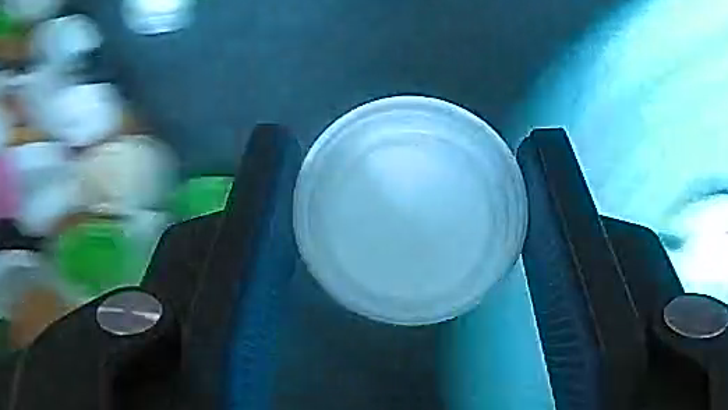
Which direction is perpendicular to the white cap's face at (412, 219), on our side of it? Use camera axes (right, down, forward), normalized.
(-0.12, 0.02, -0.99)
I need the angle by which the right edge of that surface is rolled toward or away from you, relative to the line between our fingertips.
Toward by 5 degrees
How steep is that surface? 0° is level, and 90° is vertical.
34 degrees
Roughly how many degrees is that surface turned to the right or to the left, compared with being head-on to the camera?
Left by 4 degrees
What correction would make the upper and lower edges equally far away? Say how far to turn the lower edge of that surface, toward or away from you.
Turn it toward me by 2 degrees
